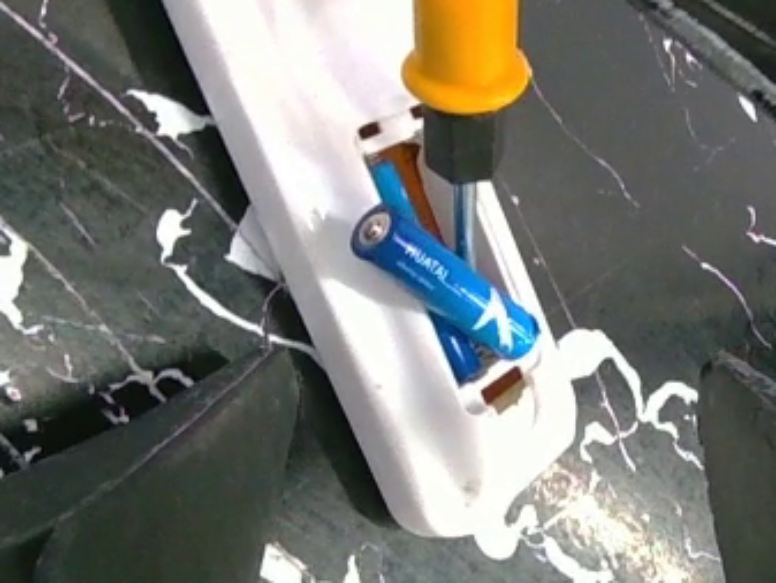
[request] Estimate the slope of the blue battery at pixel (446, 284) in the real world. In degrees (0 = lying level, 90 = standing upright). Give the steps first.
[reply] Ends: left (362, 218); right (530, 349)
Axis, right to left (right, down, forward): x=-0.76, y=-0.57, z=-0.31
Up: x=0.61, y=-0.13, z=-0.78
Result: 8 degrees
